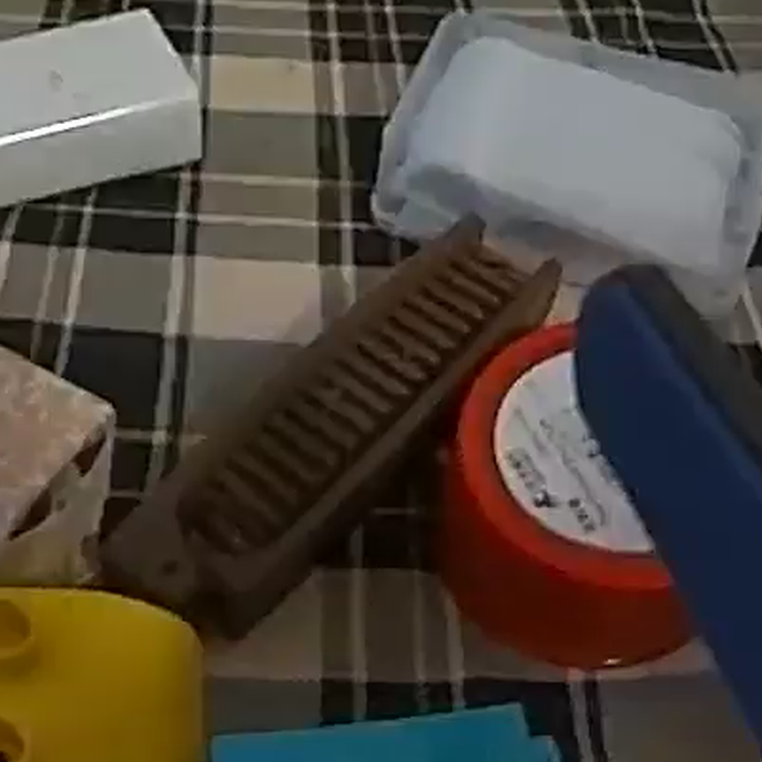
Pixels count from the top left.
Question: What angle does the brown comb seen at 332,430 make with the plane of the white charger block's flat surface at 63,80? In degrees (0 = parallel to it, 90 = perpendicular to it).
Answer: 5°

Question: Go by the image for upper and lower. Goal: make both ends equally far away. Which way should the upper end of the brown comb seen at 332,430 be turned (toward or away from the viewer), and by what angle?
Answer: turn it toward the viewer by 34°

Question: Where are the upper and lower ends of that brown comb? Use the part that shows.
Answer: 510,226 and 140,620

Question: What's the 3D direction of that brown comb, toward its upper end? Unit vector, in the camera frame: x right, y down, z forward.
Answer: x=0.54, y=-0.61, z=0.58

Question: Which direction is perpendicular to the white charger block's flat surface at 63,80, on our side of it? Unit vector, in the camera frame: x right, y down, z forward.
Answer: x=0.13, y=-0.54, z=-0.83

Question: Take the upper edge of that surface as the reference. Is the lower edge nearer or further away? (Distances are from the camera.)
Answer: nearer

